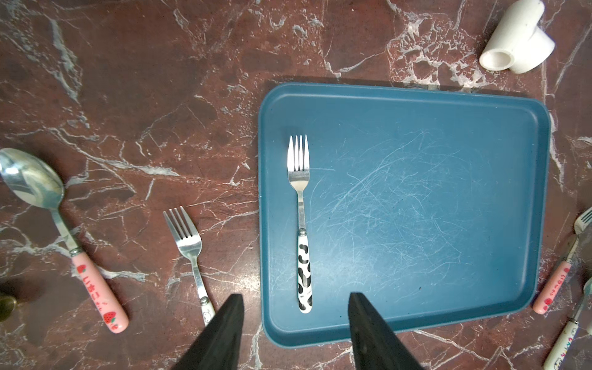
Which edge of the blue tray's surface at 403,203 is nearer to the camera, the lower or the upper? upper
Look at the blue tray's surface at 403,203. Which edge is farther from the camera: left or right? right
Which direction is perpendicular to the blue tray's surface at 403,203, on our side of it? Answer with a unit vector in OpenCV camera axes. x=0.18, y=0.08, z=-0.98
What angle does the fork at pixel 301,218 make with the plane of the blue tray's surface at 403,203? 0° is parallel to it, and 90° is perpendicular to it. 5°
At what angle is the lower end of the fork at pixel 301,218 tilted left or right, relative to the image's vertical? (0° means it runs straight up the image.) right by 3°
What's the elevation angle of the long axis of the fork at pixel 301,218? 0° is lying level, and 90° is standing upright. 4°
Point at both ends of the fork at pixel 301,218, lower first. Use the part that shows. 306,313 and 297,135
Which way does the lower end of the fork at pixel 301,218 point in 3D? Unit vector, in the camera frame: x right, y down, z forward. x=0.05, y=1.00, z=0.01
